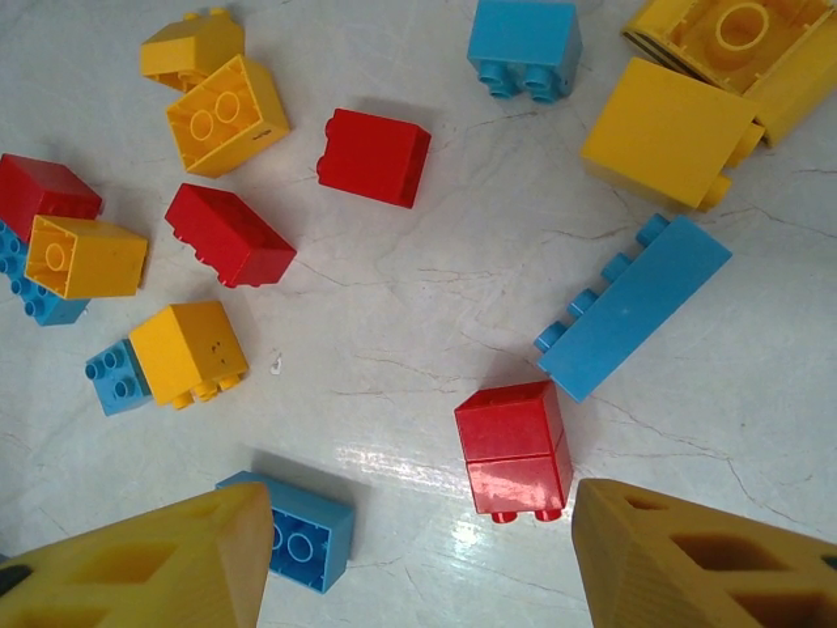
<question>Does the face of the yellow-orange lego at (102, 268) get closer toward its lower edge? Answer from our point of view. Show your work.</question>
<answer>Normal (right, down, forward): [0.88, 0.37, -0.29]
Result: No</answer>
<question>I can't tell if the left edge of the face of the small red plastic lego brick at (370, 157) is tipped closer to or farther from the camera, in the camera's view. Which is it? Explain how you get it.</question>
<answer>Normal (right, down, forward): [-0.37, 0.09, -0.92]
Result: Farther</answer>
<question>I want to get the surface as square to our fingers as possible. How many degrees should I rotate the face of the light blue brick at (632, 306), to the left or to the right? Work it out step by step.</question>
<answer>Normal (right, down, forward): [-0.36, 0.08, -0.93]
Fingers: [-0.01, -0.44, 0.90]
Result: Turn it right by 23°</answer>
